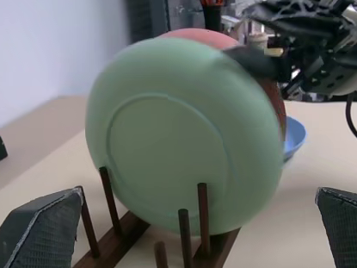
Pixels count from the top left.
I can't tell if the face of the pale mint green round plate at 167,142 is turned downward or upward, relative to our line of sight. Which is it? Down
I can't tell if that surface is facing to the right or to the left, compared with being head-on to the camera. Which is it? Left
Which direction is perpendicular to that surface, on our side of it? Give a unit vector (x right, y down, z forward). (-0.42, 0.40, -0.81)
